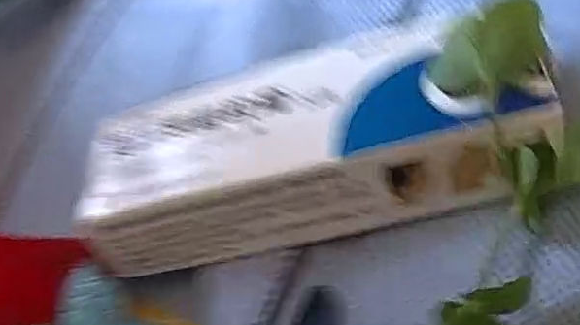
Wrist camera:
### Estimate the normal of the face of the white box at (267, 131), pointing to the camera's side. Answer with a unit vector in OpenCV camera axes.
[-0.35, -0.53, -0.77]

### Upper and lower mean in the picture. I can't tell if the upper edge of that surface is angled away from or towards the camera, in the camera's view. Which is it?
away

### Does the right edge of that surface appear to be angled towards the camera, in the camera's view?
yes

